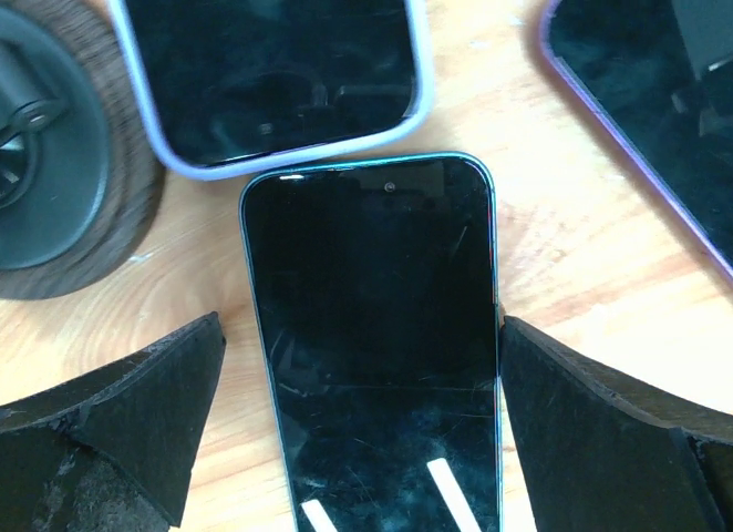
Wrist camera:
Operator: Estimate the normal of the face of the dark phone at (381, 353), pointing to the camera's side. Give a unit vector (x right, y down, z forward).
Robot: [-0.06, 0.26, -0.96]
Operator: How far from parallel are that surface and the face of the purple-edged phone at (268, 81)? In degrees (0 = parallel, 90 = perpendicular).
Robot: 4°.
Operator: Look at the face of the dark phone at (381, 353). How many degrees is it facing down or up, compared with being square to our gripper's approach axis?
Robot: 35° up.
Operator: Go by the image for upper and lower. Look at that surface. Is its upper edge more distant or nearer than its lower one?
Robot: Nearer.
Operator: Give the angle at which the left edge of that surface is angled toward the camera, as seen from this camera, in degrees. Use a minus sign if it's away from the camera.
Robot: -2
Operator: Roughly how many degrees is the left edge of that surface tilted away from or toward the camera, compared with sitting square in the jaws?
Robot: 4° away.
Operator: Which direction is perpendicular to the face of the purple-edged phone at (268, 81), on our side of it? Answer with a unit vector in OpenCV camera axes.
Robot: [0.01, 0.26, -0.97]
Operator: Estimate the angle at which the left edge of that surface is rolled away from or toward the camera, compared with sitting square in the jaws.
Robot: 0°.
